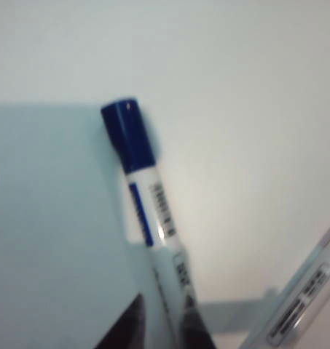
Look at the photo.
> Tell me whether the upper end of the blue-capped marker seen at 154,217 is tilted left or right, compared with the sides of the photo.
left
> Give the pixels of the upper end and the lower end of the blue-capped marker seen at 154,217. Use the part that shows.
119,100 and 192,344
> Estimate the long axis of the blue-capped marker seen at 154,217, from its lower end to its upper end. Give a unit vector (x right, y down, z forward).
(-0.29, -0.96, 0.00)
